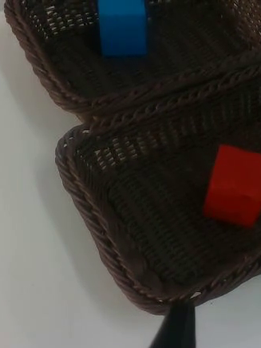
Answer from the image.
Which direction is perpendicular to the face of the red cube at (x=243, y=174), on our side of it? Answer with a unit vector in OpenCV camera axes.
x=0.01, y=-0.56, z=-0.83
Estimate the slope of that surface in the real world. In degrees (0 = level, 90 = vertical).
1 deg
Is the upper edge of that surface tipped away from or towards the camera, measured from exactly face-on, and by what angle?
35 deg away
